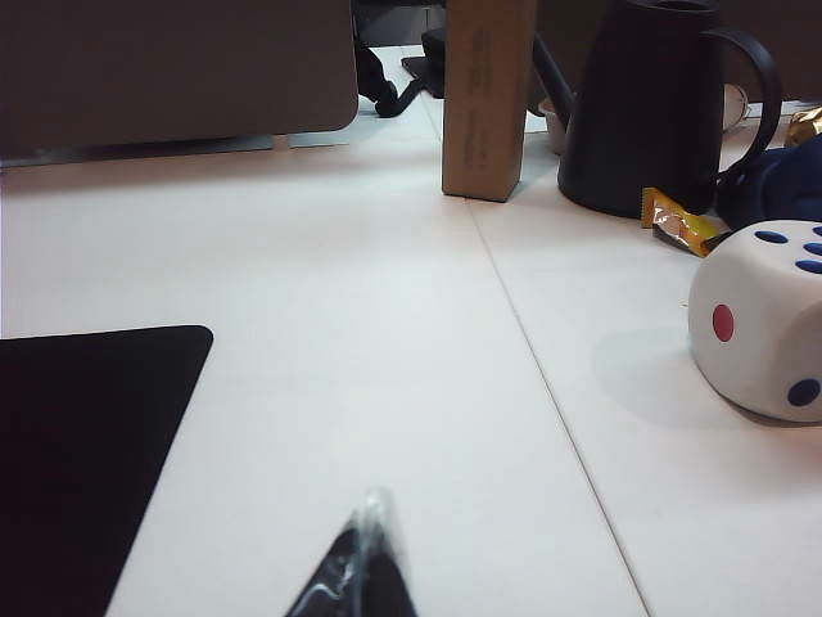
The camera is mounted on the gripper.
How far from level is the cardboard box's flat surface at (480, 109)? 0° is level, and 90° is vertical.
87 deg
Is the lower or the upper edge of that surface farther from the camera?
the lower edge
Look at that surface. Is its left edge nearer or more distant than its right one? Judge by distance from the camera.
more distant
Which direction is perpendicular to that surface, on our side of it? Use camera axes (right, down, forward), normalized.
x=-0.39, y=0.47, z=-0.79
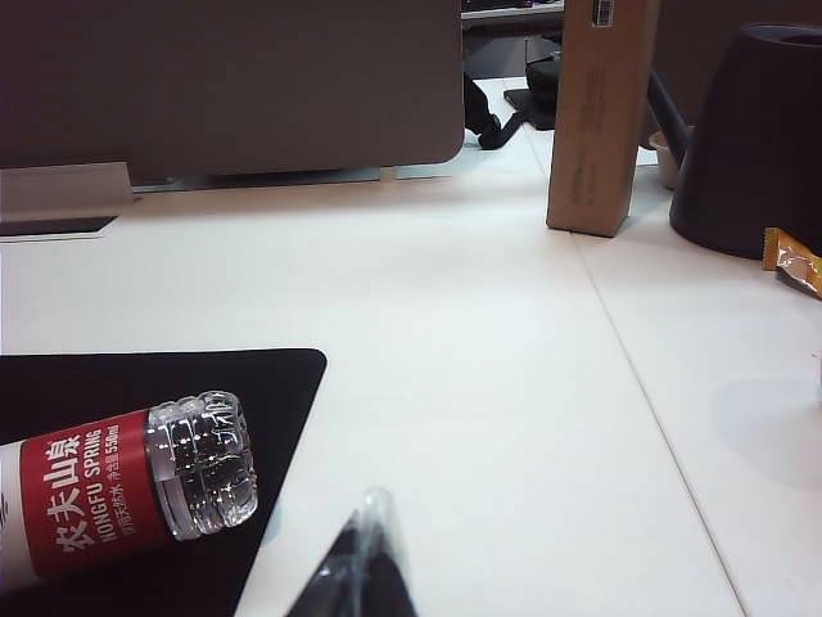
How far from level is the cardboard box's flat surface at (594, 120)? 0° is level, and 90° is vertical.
87 deg
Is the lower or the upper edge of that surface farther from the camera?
the lower edge
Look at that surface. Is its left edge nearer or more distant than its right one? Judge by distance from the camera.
more distant
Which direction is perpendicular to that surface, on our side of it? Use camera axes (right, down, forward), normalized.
x=-0.53, y=0.42, z=-0.74
